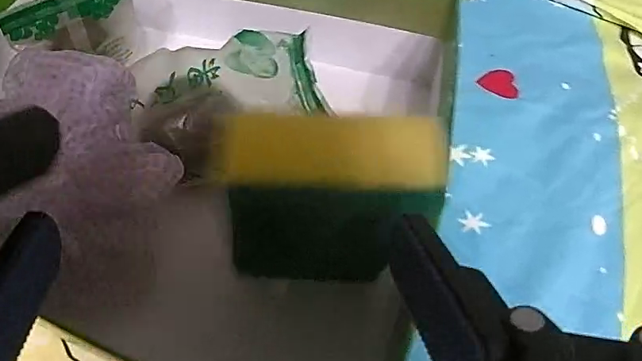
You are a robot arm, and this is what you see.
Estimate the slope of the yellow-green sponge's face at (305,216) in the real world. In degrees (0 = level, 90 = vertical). 90°
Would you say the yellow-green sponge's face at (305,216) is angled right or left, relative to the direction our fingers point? left
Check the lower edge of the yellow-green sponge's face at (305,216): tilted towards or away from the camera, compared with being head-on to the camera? away from the camera
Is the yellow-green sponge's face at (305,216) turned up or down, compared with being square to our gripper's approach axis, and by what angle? down by 32°
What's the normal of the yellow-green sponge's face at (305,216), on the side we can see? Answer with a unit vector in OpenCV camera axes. [-0.04, 0.84, -0.54]
